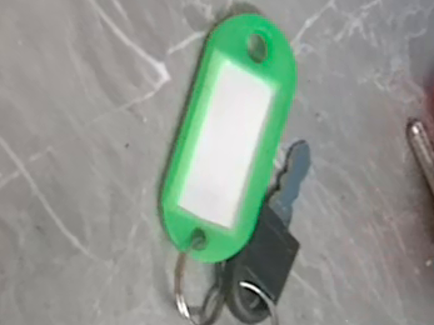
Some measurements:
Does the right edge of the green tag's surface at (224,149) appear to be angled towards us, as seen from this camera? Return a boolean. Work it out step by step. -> Normal (right, down, forward): [0.56, -0.02, -0.83]
Result: False
